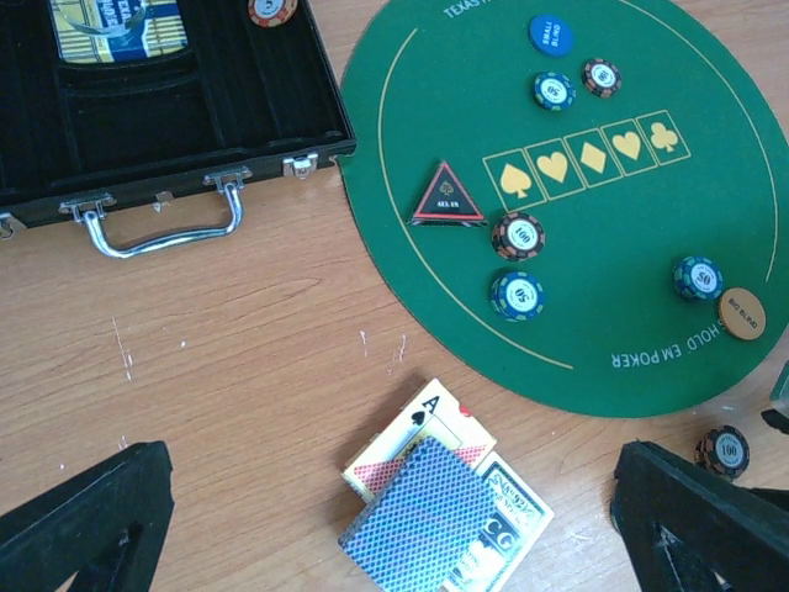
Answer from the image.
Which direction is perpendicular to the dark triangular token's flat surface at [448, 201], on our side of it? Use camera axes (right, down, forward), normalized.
x=0.21, y=-0.26, z=-0.94
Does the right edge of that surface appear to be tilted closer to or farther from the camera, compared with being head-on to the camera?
Farther.
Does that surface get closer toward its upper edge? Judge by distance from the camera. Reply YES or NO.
NO
